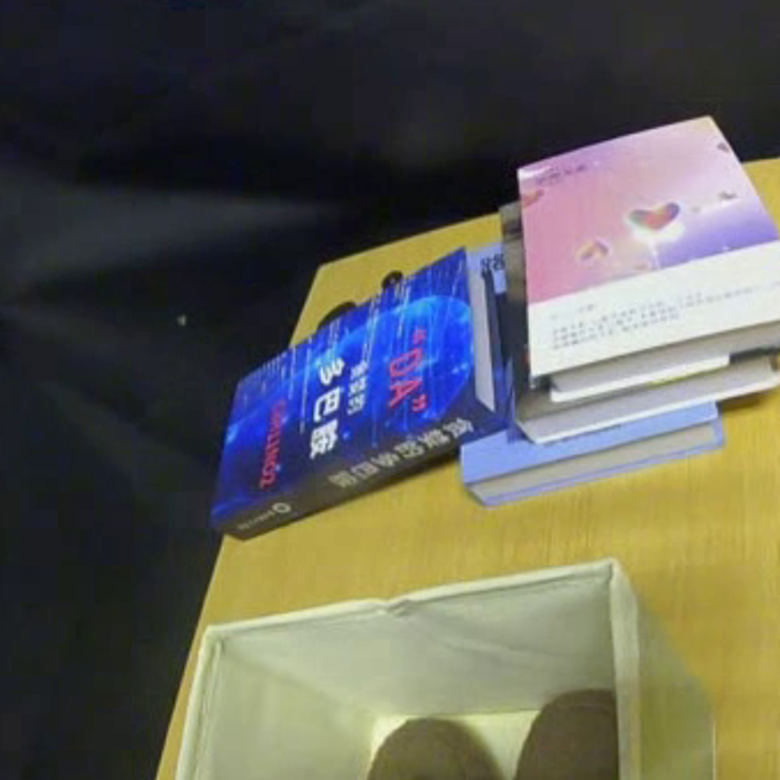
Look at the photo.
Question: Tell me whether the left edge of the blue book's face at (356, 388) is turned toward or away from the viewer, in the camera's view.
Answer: away

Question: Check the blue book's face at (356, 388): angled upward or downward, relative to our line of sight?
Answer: up

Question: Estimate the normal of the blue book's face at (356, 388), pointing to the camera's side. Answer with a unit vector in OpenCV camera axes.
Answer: [-0.67, -0.48, -0.56]

